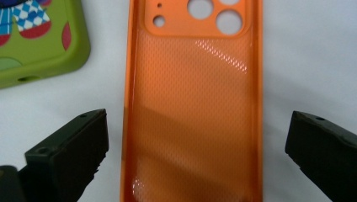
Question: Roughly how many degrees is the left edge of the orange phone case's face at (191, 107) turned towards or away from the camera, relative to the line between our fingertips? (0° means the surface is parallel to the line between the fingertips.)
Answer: away by 3 degrees

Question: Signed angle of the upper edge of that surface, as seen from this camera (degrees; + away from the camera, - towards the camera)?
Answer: 3

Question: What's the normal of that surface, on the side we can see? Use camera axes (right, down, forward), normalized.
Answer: (-0.05, -0.09, -0.99)

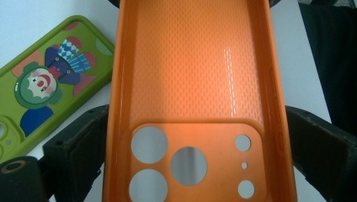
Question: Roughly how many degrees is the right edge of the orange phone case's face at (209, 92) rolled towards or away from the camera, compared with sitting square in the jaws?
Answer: away by 1 degree

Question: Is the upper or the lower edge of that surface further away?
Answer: upper

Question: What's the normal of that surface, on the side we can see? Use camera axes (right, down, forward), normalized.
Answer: (0.03, -0.20, -0.98)

